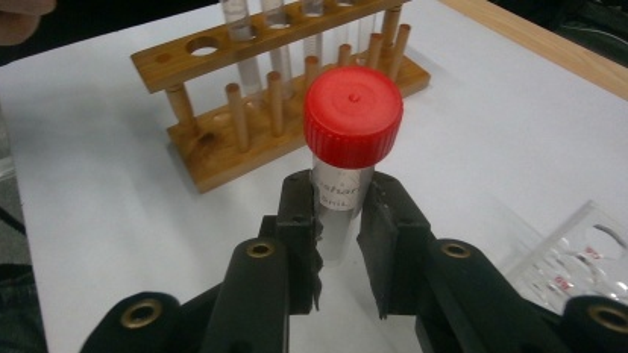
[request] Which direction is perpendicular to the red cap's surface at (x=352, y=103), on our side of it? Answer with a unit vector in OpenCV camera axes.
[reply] (0.00, -0.48, -0.88)
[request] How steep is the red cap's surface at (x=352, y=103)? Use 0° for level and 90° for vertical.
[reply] 9°
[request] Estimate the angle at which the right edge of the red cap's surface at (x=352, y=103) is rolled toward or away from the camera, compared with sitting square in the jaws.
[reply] toward the camera by 2°
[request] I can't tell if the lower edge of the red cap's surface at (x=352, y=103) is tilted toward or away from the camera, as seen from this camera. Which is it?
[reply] toward the camera
